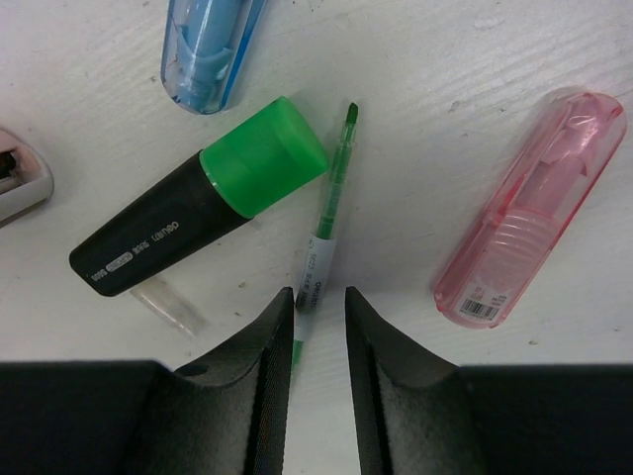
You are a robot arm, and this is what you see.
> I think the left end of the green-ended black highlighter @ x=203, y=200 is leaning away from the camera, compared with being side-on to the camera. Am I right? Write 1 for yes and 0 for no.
1
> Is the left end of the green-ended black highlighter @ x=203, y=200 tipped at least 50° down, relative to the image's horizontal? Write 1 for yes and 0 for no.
0
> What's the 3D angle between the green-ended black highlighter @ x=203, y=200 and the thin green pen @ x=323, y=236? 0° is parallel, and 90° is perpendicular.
44°
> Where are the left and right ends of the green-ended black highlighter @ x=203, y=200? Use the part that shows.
x=86, y=283 and x=309, y=126
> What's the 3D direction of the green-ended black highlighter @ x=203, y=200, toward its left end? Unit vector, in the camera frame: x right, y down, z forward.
(-0.81, 0.46, 0.36)
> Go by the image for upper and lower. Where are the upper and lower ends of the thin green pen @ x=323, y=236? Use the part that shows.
x=355, y=103 and x=292, y=368
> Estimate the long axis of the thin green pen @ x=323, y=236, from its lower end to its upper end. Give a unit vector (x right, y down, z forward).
(0.20, -0.89, -0.41)
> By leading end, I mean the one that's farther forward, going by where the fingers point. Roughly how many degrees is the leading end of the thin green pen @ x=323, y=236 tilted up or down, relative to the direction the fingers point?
Up by 65°
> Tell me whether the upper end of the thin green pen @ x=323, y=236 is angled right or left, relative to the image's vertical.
Right
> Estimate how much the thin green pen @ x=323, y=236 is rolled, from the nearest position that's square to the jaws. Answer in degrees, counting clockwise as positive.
13
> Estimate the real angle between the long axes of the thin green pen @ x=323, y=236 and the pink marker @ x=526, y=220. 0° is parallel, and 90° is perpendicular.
9°
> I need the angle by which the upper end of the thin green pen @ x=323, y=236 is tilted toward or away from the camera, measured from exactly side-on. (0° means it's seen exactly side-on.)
Toward the camera by 27°
